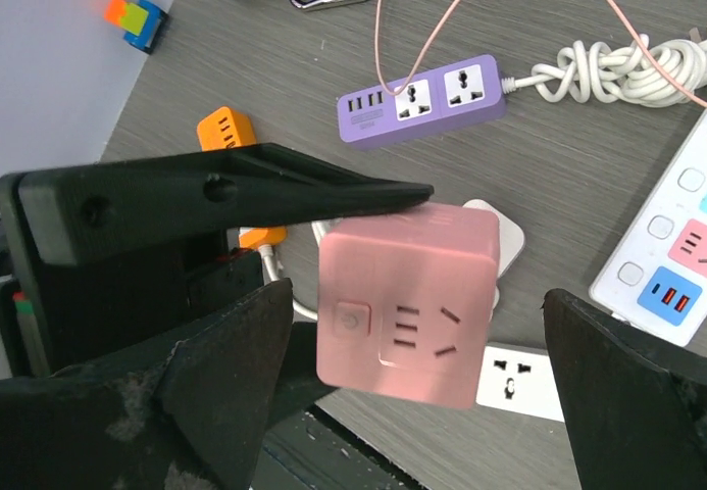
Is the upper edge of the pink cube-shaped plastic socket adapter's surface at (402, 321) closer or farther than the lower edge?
closer
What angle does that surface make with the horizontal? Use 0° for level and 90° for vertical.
23°
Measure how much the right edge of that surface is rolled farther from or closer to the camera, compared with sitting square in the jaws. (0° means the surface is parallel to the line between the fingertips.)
closer by 7°
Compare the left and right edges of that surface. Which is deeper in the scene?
left
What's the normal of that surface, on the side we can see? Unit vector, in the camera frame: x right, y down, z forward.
x=-0.28, y=0.26, z=-0.92
